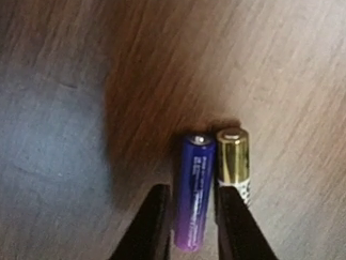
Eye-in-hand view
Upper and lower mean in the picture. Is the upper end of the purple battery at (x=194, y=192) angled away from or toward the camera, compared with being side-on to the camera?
toward
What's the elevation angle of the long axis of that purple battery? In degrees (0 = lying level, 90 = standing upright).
2°
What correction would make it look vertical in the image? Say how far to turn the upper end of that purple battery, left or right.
turn it 8° left
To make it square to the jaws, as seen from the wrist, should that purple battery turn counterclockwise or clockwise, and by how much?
turn it 6° counterclockwise
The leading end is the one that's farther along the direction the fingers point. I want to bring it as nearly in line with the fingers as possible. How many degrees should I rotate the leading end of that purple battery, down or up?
turn it 69° down
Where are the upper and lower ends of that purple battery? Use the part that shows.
(x=202, y=134) and (x=186, y=250)
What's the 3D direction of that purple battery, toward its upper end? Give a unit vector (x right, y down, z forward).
[0.10, -0.92, -0.37]
